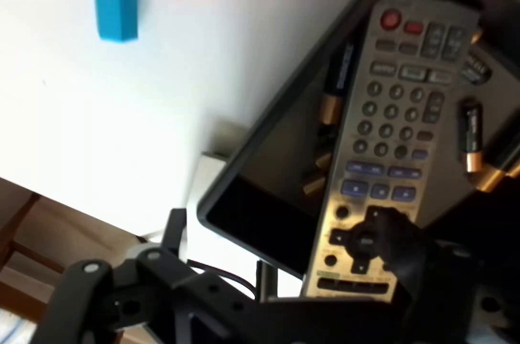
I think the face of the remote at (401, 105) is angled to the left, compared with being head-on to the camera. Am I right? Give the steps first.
Normal (right, down, forward): x=0.15, y=0.28, z=-0.95
Result: No
